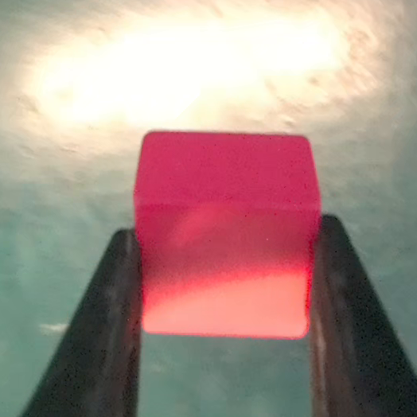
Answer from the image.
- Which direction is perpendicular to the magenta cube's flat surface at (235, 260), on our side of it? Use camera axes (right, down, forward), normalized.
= [-0.01, 0.69, -0.72]
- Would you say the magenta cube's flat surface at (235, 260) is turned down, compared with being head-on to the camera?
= yep
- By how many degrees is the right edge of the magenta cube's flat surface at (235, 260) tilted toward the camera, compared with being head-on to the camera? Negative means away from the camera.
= -2
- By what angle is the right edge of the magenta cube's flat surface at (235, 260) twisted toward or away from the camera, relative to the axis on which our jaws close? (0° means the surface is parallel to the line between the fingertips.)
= toward by 1 degree
